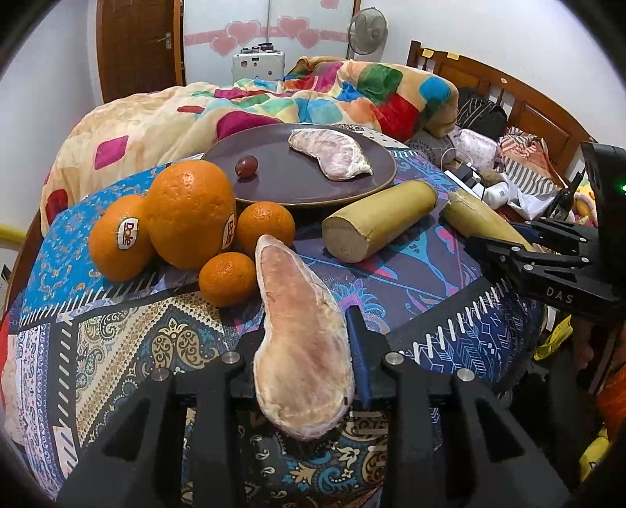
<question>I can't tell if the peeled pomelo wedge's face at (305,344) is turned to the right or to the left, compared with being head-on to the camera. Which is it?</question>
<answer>To the right.</answer>
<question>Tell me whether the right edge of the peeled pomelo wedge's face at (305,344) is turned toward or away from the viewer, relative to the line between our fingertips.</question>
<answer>Away from the viewer.</answer>
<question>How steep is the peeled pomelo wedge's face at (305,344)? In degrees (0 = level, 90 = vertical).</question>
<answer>16 degrees.</answer>
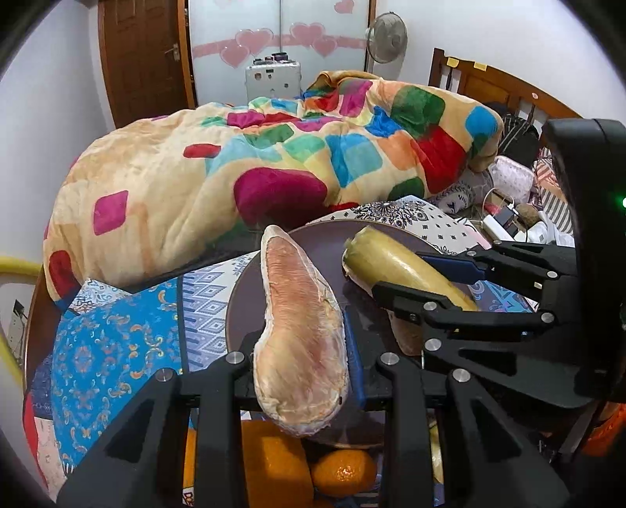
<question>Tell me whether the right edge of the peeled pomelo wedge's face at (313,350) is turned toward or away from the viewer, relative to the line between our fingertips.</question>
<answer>Away from the viewer.</answer>
